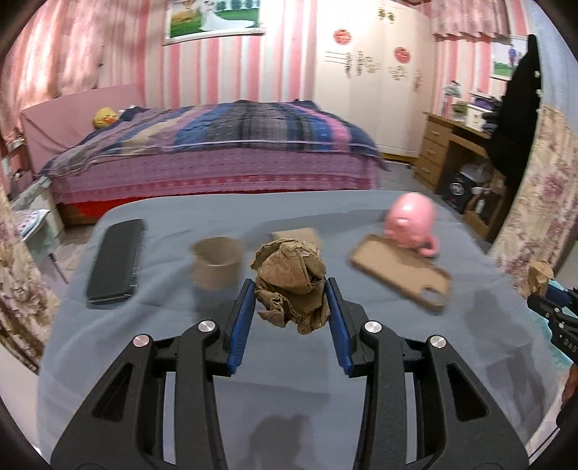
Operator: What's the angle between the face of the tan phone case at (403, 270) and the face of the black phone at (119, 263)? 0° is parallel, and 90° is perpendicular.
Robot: 5°
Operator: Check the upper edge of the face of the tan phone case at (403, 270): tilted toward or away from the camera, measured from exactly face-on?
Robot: away from the camera
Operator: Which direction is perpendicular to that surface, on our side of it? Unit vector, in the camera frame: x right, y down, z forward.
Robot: [0.00, -0.77, -0.63]
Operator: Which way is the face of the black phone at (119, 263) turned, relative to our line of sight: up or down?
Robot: up
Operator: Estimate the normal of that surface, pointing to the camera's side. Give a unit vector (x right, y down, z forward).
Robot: [0.07, -0.76, -0.65]
